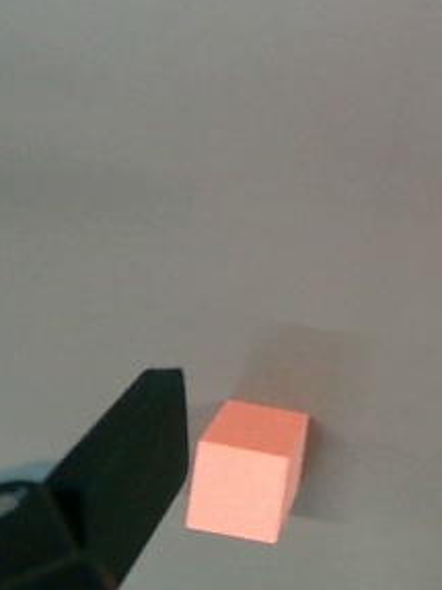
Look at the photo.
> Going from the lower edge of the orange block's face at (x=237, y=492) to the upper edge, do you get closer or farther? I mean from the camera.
closer
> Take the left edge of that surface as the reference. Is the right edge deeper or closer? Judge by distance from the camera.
closer
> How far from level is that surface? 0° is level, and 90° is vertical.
6°
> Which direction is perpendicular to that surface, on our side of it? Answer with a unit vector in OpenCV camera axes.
(-0.26, 0.27, -0.93)
